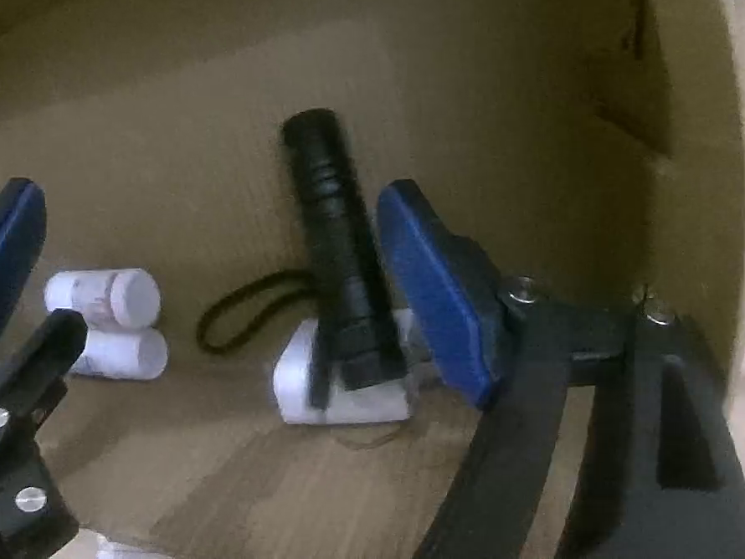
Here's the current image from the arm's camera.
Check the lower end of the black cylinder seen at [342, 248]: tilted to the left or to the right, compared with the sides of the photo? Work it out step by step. Ends: lower [372, 385]; upper [308, 110]
Result: To the right.
